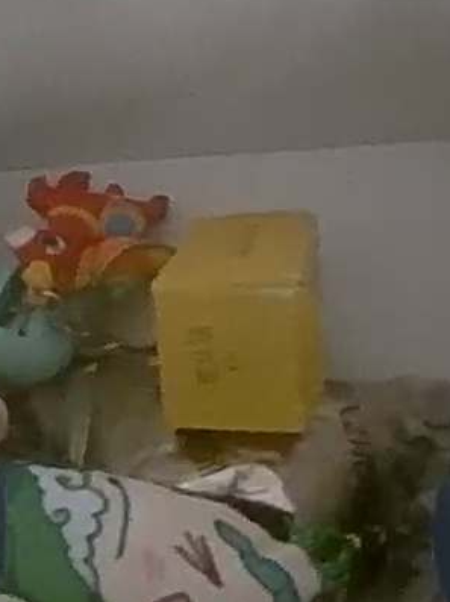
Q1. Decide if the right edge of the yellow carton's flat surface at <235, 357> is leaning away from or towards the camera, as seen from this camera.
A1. towards

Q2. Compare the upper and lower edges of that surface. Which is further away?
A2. the lower edge

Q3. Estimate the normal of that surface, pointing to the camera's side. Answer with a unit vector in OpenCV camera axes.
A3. x=-0.27, y=0.25, z=-0.93

